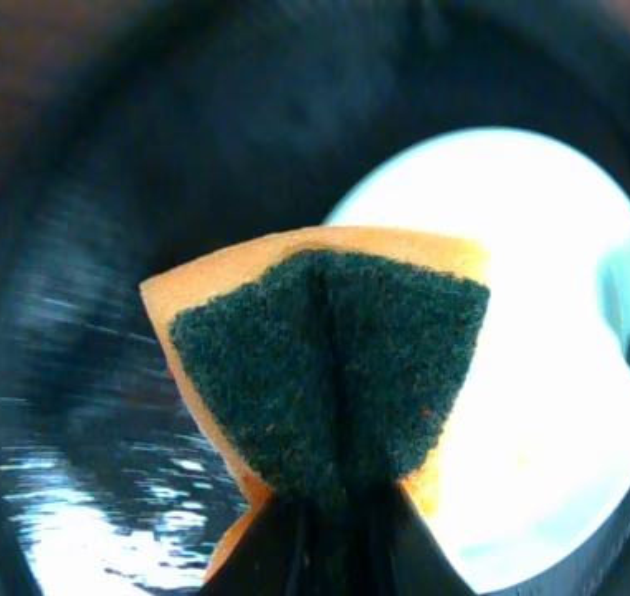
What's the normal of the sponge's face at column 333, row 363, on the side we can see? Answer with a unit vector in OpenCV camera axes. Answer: (-0.03, 0.04, -1.00)
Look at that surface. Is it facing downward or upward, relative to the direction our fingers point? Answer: upward
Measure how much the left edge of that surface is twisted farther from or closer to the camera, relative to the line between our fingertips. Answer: closer to the camera by 1 degree
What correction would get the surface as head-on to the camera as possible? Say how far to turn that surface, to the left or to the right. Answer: 0 degrees
